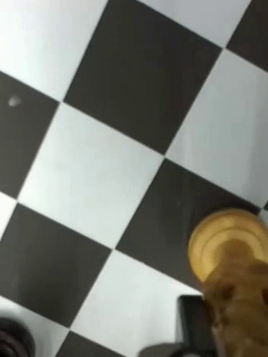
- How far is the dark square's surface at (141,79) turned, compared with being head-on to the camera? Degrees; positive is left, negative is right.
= 6
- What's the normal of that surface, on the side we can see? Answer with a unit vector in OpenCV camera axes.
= x=-0.12, y=0.24, z=-0.96
